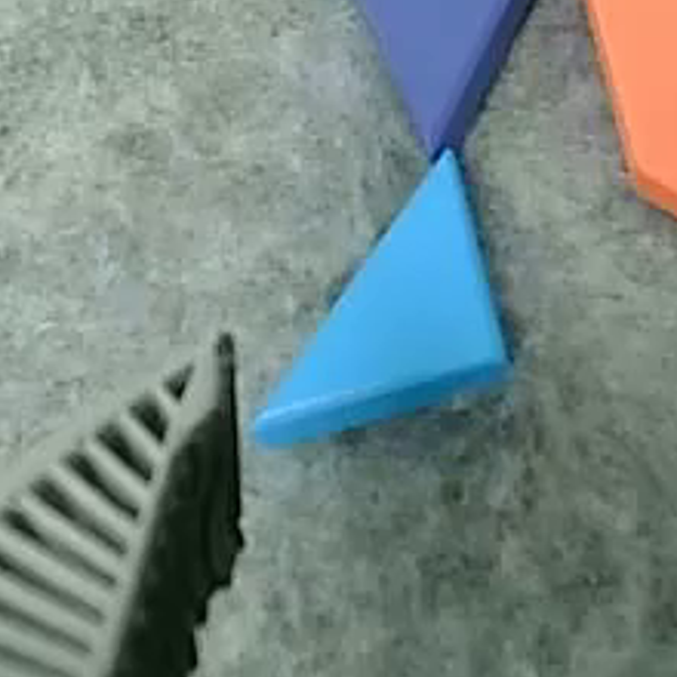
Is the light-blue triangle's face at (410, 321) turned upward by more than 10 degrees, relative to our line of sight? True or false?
True
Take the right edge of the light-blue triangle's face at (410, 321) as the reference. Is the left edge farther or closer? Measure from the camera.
Farther
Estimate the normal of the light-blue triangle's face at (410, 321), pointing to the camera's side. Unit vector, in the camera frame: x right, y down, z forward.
x=-0.26, y=-0.41, z=-0.88
